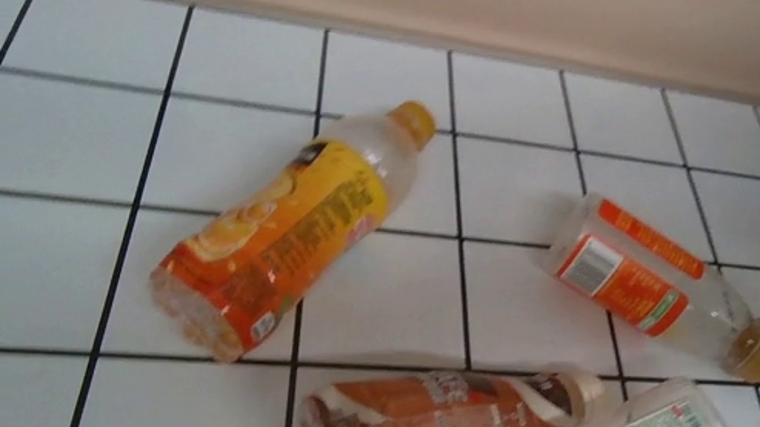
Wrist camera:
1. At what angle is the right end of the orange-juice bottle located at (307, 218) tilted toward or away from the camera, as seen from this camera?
away from the camera by 33 degrees
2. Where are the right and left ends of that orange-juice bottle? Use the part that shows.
(428, 111) and (180, 331)
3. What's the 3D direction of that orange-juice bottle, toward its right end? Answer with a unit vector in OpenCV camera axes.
x=0.58, y=-0.57, z=0.59
